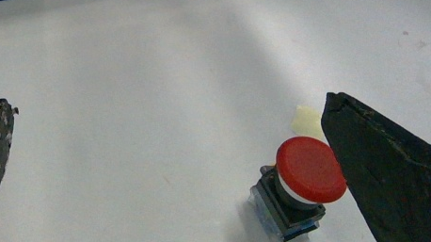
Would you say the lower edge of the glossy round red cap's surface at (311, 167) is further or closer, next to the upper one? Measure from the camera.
Closer
